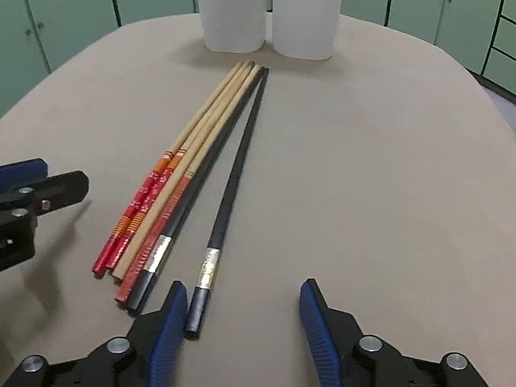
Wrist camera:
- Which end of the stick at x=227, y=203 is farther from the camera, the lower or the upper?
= upper
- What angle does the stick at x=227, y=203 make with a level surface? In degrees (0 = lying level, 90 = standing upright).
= 0°
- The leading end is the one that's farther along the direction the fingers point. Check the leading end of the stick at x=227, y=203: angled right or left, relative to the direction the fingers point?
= right
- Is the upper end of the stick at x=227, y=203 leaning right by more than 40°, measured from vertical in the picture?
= no
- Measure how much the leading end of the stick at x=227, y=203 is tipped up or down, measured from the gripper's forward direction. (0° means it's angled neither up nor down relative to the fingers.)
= up by 36°
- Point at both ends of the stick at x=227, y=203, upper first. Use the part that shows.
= x=267, y=69 and x=190, y=338
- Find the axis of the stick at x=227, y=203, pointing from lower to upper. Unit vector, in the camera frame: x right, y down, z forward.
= [0.15, -0.73, 0.67]
